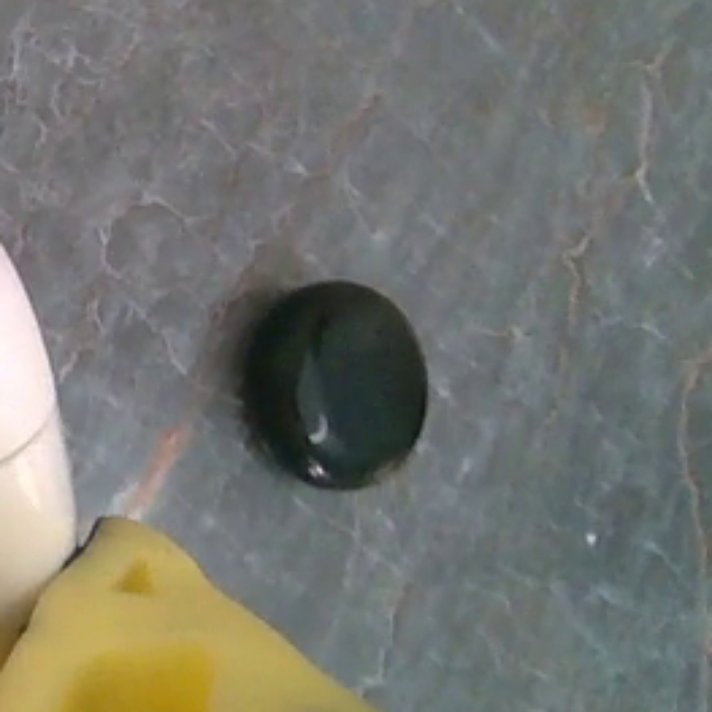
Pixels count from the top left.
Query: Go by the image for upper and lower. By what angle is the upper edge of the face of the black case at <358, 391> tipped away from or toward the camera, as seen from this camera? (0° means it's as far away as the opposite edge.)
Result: Toward by 2 deg.
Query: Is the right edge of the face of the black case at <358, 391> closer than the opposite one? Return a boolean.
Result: False
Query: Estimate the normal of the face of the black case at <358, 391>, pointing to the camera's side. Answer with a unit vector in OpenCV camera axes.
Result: (0.71, 0.00, -0.70)
